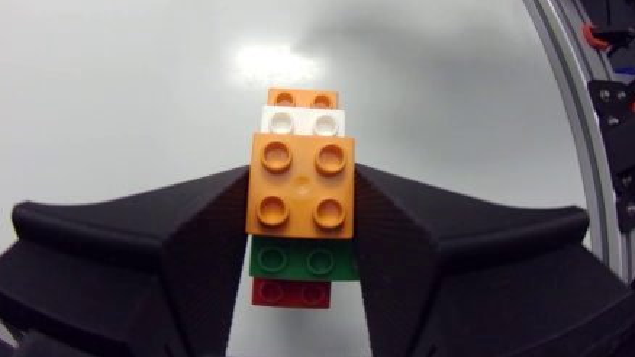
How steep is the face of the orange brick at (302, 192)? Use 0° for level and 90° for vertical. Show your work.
Normal (right, down, forward): [0.05, -0.15, -0.99]
Up: [0.10, -0.22, -0.97]
Result: 5°

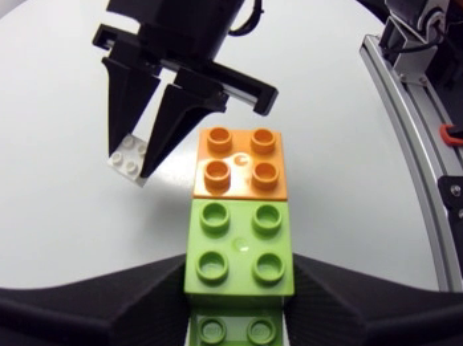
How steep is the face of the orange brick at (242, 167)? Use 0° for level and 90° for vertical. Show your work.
Normal (right, down, forward): [-0.02, -0.54, -0.84]
Up: [0.04, -0.53, -0.85]
Result: 3°

